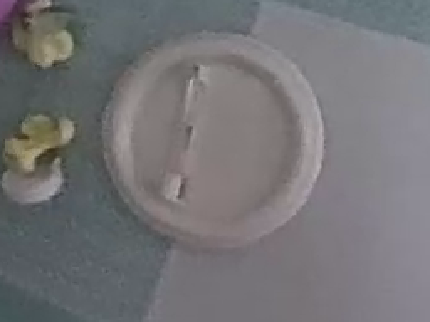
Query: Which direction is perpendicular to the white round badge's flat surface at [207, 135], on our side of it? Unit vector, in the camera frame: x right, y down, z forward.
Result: [-0.26, -0.02, -0.97]
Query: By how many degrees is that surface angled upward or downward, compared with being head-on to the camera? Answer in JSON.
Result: {"direction": "up", "degrees": 3}
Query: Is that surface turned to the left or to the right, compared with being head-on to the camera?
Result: left
